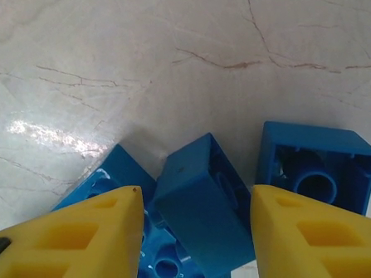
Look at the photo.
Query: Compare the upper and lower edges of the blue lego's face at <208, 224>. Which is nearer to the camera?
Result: The upper edge.
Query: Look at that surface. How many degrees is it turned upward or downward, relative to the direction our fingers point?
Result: 15° upward.
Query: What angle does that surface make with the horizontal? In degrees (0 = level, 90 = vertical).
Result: 1°.
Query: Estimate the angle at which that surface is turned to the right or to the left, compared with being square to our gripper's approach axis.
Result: 4° to the left.
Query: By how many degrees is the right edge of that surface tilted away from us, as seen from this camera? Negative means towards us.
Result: -2
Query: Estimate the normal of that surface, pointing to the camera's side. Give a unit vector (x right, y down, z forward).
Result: [-0.09, 0.37, -0.92]
